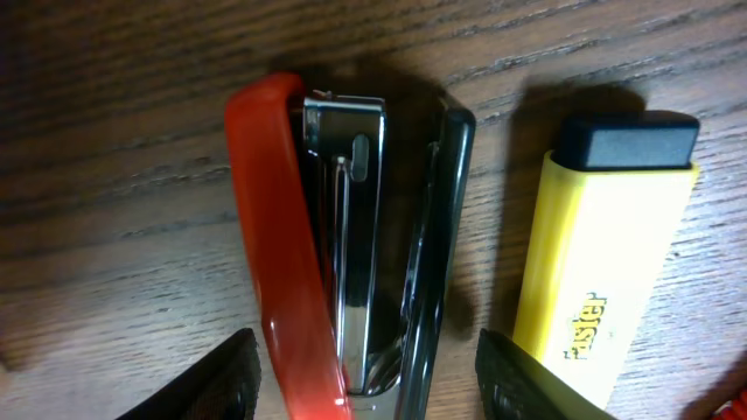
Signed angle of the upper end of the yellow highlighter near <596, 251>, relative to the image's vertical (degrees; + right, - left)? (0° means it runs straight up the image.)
14
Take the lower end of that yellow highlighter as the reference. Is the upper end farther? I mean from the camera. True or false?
false
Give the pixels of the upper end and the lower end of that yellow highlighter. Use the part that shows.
<630, 109> and <562, 391>
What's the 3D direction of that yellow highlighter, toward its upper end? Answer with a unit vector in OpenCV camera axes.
x=-0.05, y=-0.90, z=-0.44
